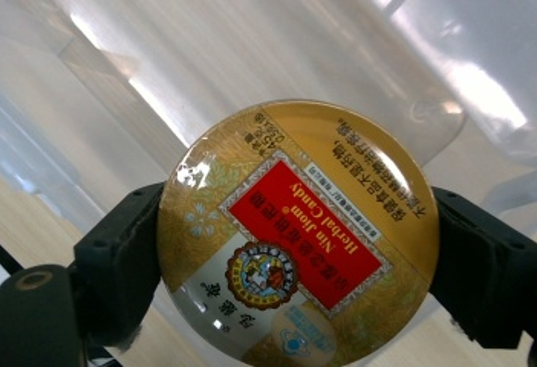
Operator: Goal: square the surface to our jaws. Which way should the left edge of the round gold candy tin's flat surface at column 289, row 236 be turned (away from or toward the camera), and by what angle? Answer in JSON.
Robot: {"turn": "toward", "degrees": 2}
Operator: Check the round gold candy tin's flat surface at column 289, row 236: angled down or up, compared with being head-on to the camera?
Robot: down
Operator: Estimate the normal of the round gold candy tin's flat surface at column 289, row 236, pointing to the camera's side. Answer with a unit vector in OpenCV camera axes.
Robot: (-0.01, 0.11, -0.99)
